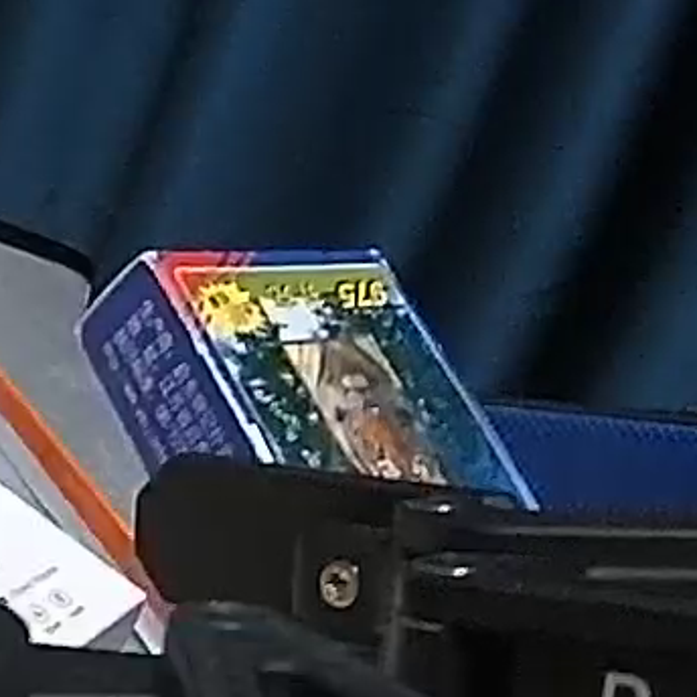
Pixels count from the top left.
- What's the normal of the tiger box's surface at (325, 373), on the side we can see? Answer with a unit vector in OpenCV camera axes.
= x=0.60, y=-0.60, z=-0.53
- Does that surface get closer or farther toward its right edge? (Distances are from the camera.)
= Farther.
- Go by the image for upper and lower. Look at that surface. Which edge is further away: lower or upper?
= The upper edge.
